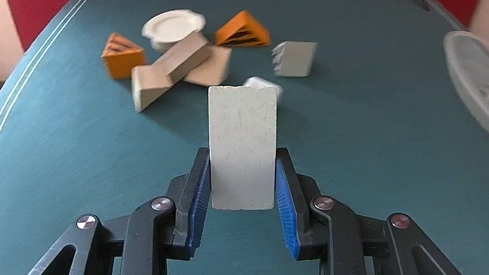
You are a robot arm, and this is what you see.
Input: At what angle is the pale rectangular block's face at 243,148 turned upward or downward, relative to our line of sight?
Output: Down by 15 degrees.
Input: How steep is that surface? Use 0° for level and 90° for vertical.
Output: 46 degrees.
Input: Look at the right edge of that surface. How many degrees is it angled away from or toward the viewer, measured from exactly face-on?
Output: Toward by 1 degree.
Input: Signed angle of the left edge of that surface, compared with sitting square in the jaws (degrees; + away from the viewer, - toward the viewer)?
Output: 1
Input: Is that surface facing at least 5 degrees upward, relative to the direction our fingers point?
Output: Yes.
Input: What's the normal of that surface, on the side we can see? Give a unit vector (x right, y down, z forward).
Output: (-0.01, 0.22, -0.97)
